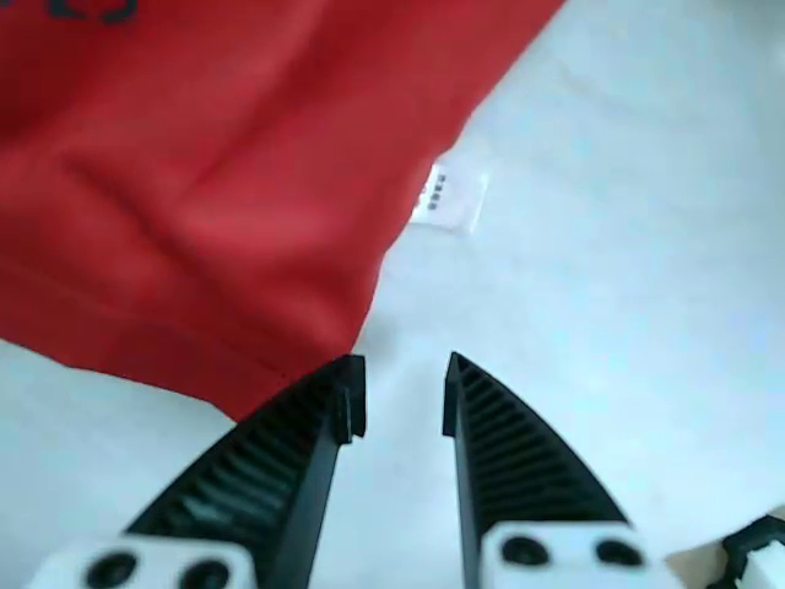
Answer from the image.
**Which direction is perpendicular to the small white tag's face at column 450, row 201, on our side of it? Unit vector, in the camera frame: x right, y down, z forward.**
[0.03, 0.44, -0.90]

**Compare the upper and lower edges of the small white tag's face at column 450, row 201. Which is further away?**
the lower edge

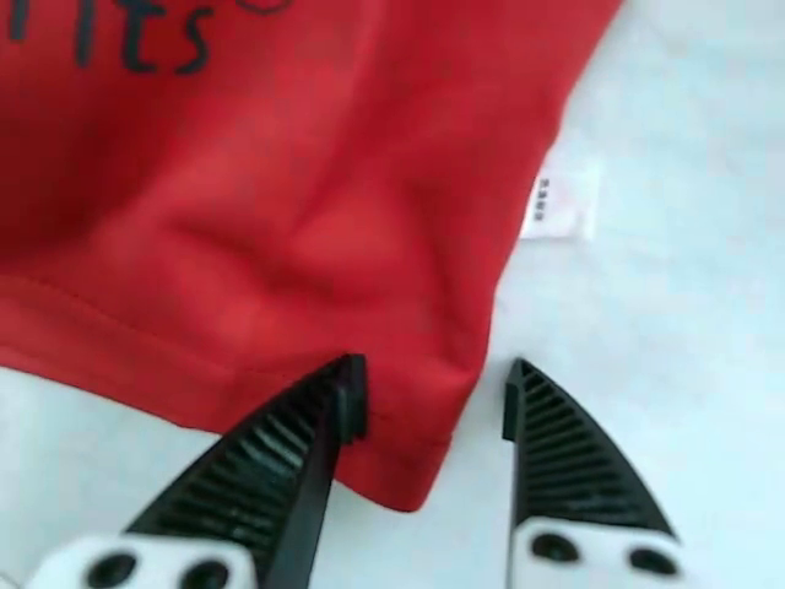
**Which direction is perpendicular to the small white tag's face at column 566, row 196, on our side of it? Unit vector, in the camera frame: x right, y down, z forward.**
[-0.15, 0.33, -0.93]

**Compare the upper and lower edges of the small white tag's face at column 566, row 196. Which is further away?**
the lower edge

